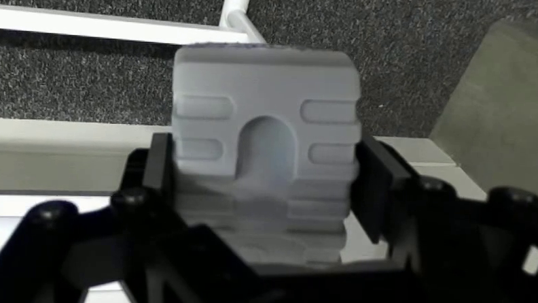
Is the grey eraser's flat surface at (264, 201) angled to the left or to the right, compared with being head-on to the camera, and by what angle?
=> To the right by 9°
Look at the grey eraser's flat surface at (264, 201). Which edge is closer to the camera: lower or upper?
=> The upper edge
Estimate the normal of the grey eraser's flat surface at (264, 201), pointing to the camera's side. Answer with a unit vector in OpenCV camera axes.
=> x=0.16, y=0.14, z=-0.98
